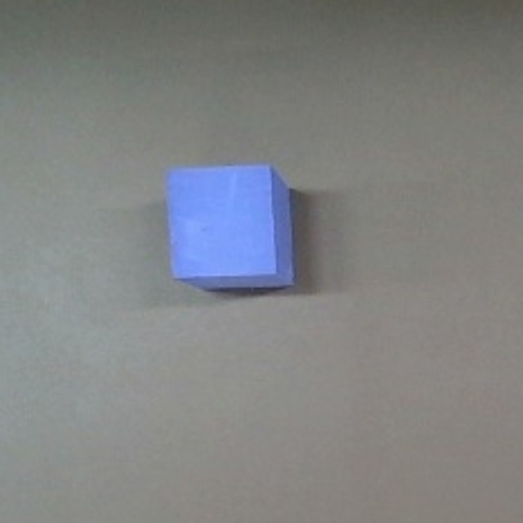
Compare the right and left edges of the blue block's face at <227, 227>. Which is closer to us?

Right.

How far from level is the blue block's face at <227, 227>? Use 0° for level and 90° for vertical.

2°.

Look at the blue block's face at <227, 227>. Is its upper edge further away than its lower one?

Yes.

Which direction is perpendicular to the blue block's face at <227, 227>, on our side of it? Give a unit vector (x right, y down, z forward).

x=-0.16, y=-0.11, z=-0.98

